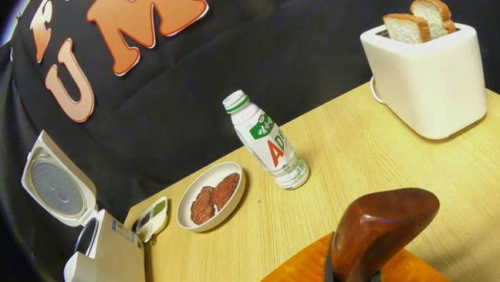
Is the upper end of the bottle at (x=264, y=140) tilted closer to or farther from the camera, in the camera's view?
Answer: Closer to the camera.
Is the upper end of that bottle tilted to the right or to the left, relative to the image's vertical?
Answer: To the left.
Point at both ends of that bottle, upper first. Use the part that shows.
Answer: (x=230, y=93) and (x=300, y=185)
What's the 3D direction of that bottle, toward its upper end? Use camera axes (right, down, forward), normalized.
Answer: x=-0.55, y=-0.79, z=-0.28
